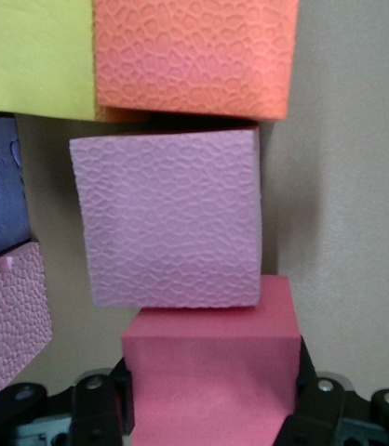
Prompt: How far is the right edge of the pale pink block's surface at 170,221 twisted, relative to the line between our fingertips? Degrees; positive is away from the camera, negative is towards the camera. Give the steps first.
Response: Normal (right, down, forward): x=-0.18, y=0.28, z=-0.94
Line between the fingertips: x=0.99, y=-0.02, z=-0.14
Result: -3

